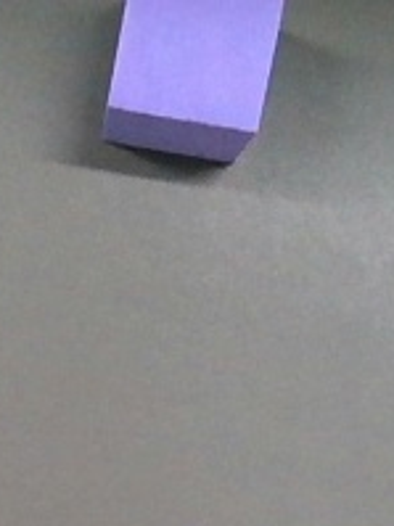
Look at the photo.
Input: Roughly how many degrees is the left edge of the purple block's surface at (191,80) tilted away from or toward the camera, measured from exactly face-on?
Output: Toward by 4 degrees.
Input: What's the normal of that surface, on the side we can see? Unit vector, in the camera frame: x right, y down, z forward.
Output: x=0.08, y=-0.06, z=-0.99
